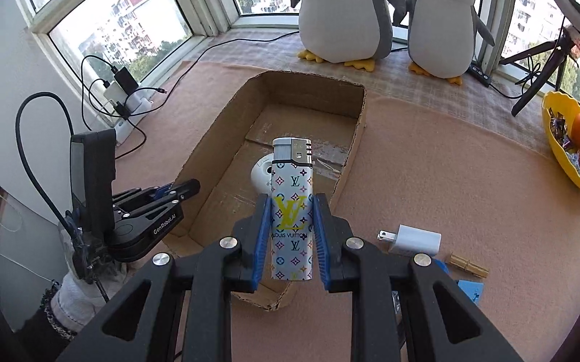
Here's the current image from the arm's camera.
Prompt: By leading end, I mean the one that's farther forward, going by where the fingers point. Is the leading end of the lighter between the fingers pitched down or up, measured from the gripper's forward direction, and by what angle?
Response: 61° up

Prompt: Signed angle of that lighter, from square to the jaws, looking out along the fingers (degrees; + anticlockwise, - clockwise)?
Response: 0

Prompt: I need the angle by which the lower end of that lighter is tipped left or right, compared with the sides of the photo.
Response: 0°

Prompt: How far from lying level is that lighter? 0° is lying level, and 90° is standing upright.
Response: 21°

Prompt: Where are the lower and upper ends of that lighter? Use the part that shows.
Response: x=292, y=280 and x=292, y=137

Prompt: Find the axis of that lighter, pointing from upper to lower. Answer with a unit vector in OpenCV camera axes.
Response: x=0.00, y=1.00, z=-0.08

